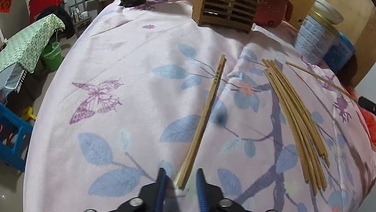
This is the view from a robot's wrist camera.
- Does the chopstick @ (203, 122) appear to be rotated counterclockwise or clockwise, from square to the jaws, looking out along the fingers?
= clockwise
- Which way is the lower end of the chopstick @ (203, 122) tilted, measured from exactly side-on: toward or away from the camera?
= toward
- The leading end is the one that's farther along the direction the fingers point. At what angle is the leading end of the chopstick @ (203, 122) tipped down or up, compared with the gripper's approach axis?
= up by 44 degrees
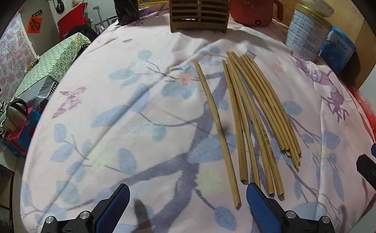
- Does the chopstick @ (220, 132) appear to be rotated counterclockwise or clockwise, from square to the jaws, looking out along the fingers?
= counterclockwise
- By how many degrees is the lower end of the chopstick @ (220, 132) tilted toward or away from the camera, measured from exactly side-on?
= toward by 35 degrees
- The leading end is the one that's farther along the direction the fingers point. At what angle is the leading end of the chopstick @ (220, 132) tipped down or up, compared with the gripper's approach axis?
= up by 50 degrees
